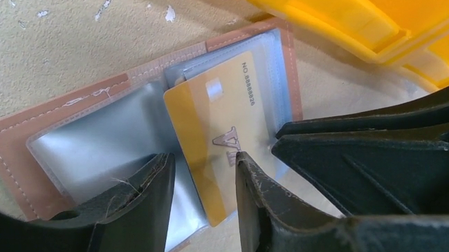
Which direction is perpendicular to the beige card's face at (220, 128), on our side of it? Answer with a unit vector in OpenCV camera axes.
[0.59, 0.24, -0.77]
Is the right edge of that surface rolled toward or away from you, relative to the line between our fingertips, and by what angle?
Away from me by 35°.
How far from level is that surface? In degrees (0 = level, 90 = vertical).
1°.
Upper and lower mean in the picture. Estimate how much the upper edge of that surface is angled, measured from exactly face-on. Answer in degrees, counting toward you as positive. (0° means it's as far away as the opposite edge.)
18
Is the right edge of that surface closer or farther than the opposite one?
Farther.
